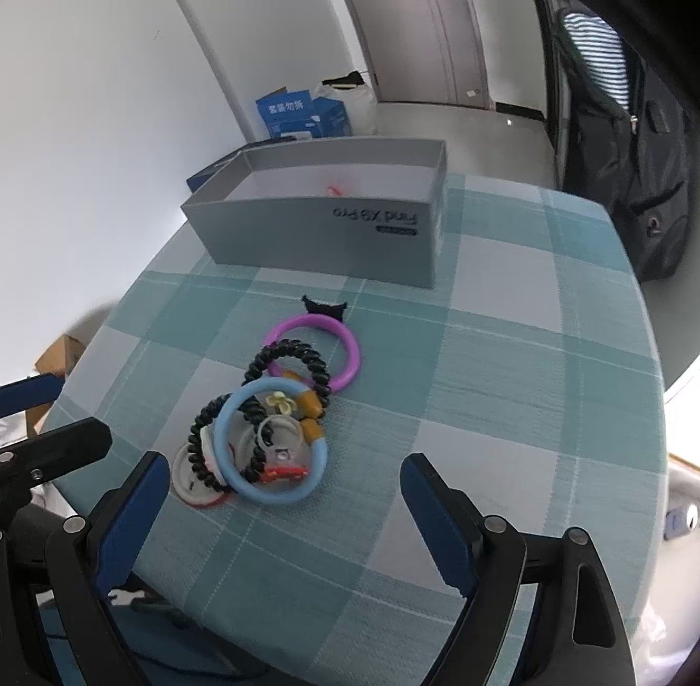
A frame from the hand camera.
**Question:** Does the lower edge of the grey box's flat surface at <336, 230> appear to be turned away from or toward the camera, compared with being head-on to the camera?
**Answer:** away

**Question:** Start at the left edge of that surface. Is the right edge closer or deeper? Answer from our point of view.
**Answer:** closer

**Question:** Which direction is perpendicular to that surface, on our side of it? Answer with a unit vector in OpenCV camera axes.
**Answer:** [-0.34, 0.80, -0.49]

